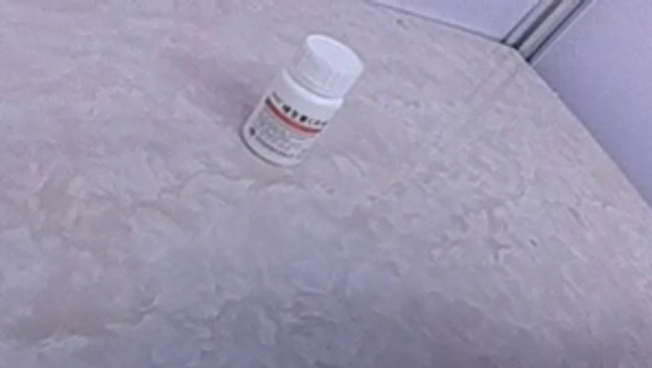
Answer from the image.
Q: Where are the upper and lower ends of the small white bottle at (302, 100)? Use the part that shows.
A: (342, 44) and (262, 158)
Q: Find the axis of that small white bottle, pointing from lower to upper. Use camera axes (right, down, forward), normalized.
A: (0.53, -0.73, -0.43)
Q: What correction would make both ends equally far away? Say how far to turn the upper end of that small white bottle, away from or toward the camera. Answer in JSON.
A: {"turn": "away", "degrees": 21}
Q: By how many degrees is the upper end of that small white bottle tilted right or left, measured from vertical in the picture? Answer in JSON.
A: {"direction": "right", "degrees": 35}
